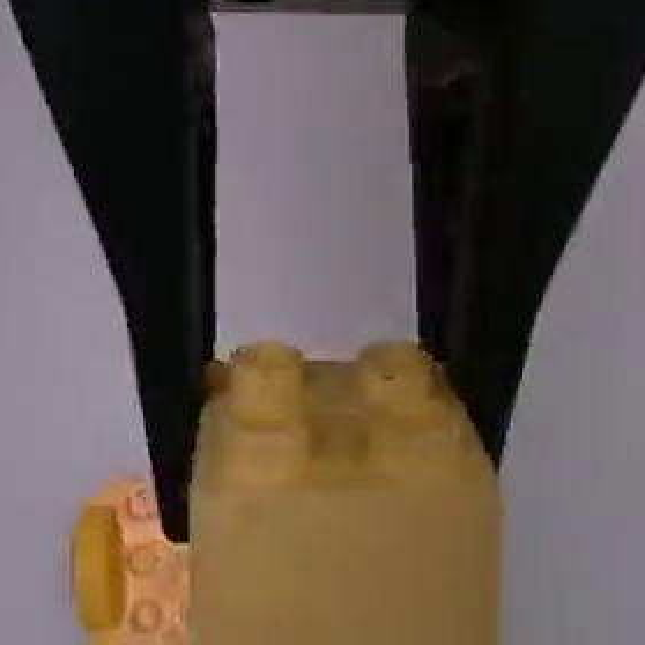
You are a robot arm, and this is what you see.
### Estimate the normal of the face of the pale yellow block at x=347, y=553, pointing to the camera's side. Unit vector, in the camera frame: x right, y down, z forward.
[0.05, 0.38, -0.92]

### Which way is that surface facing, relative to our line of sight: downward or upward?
Down.

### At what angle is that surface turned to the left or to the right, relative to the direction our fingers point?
Right by 2 deg.

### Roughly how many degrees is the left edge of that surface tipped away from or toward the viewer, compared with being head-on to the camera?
Toward by 5 deg.

